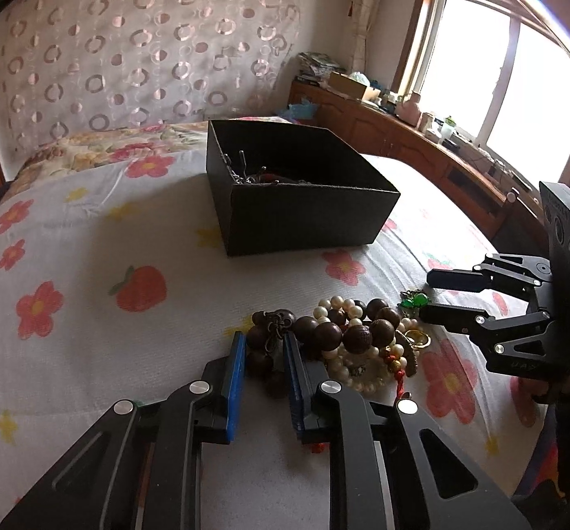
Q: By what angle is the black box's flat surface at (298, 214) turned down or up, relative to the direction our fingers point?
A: Down by 39°
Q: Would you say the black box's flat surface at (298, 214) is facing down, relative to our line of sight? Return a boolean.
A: True
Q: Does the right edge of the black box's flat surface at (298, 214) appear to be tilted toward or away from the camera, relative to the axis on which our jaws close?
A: Away
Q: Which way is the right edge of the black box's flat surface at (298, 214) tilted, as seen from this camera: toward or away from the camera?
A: Away
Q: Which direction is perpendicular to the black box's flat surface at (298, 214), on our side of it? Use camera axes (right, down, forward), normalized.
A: [0.33, 0.75, -0.57]
